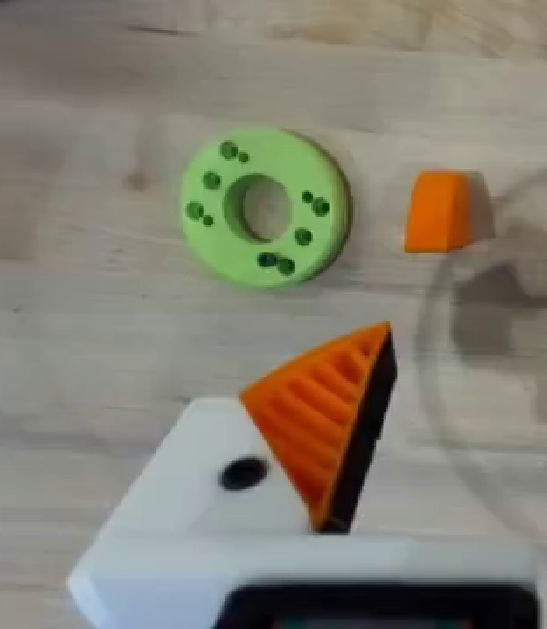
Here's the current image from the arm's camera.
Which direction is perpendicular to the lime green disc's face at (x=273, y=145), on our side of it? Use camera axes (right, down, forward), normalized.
[-0.39, 0.13, -0.91]
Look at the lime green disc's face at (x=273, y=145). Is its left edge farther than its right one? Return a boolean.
True
